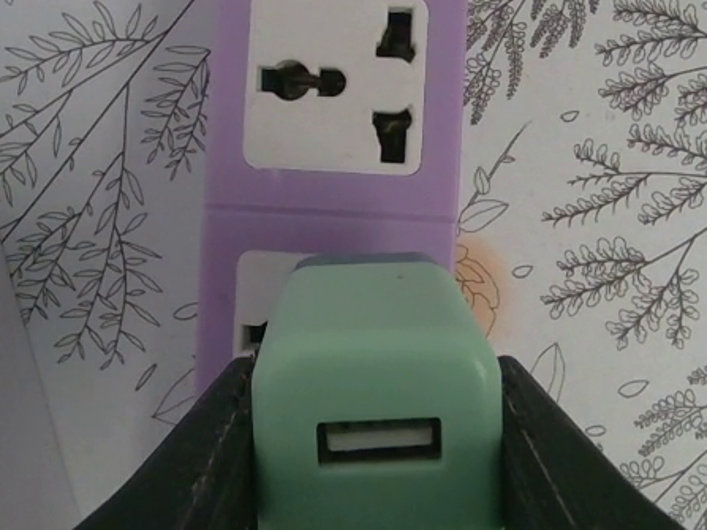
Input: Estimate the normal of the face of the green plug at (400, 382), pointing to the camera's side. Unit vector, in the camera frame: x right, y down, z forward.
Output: x=0.01, y=0.29, z=-0.96
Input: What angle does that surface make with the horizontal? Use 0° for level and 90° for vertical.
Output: 9 degrees.
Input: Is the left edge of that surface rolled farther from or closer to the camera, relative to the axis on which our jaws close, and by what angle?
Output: 2 degrees closer.
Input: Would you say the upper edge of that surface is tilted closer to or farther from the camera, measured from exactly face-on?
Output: Closer.
